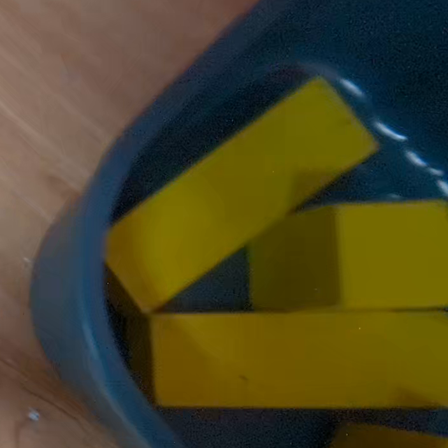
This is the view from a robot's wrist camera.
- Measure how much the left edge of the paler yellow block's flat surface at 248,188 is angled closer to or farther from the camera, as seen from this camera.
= 38 degrees closer to the camera.
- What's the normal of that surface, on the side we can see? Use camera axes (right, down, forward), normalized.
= x=0.58, y=-0.14, z=-0.80
